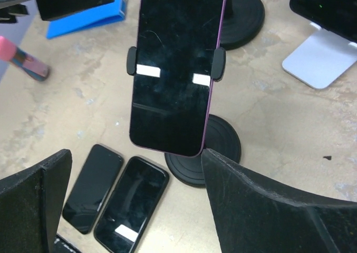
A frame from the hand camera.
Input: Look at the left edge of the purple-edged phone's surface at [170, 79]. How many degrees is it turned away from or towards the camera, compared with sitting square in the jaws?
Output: 21° away from the camera
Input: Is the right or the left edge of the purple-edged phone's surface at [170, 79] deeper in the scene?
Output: The left edge
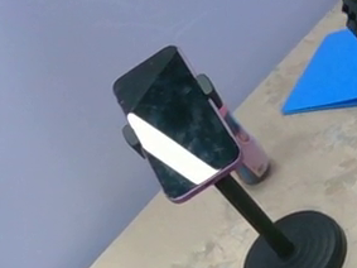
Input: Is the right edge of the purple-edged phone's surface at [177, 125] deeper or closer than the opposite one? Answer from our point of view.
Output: Closer
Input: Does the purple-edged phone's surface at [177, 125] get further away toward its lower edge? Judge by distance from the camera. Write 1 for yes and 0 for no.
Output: 0
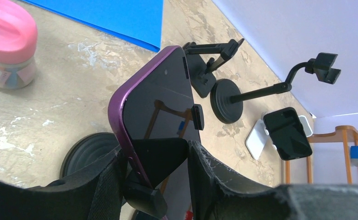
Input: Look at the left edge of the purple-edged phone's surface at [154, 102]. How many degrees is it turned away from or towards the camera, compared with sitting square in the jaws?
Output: 60° towards the camera
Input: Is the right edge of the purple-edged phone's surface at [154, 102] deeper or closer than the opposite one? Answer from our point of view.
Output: Deeper
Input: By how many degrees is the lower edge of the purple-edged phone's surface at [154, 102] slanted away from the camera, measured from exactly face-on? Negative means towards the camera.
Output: 2
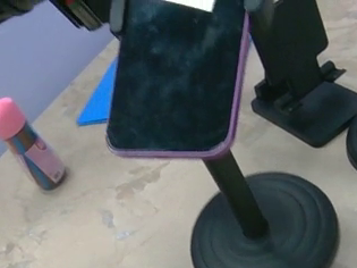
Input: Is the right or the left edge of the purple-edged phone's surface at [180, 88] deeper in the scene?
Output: The left edge
